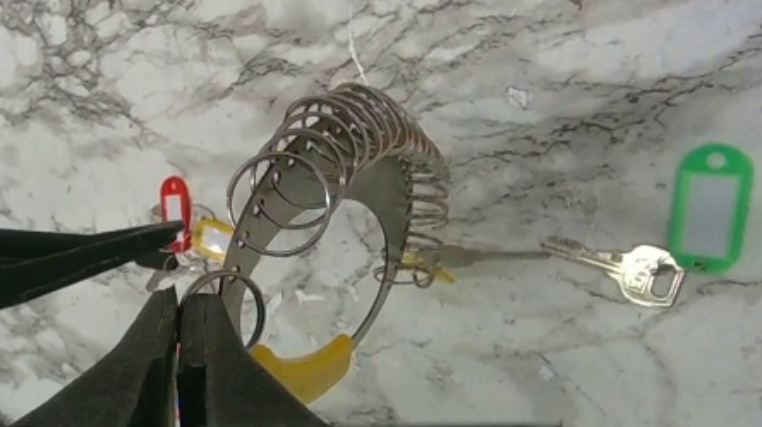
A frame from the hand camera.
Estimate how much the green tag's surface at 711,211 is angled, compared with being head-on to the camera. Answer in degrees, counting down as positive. 9
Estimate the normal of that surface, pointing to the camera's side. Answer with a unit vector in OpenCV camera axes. x=-0.47, y=0.16, z=-0.87
